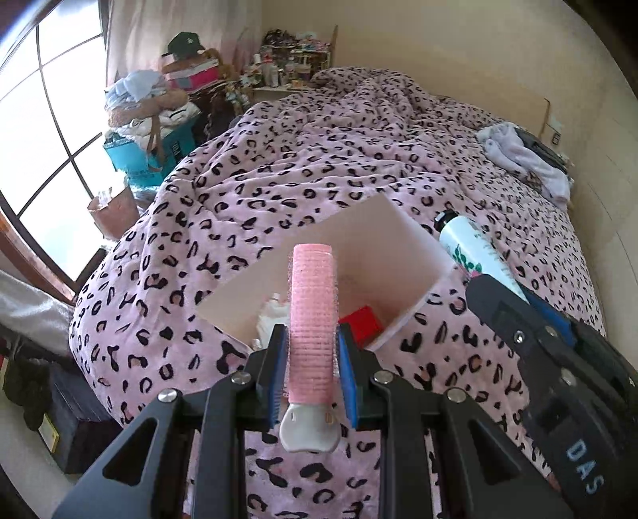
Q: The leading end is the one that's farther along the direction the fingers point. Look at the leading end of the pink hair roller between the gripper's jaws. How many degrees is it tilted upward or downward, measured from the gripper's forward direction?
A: up by 57 deg
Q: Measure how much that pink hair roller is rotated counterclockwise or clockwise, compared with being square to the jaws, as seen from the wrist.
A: CW by 2 deg
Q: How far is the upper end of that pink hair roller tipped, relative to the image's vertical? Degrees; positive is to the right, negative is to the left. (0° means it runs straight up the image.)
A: 2
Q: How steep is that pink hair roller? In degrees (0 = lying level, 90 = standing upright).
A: 16 deg
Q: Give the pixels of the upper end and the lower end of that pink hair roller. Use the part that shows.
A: (x=314, y=244) and (x=309, y=452)
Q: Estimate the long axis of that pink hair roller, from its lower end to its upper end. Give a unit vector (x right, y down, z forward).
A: x=0.02, y=-0.94, z=0.34
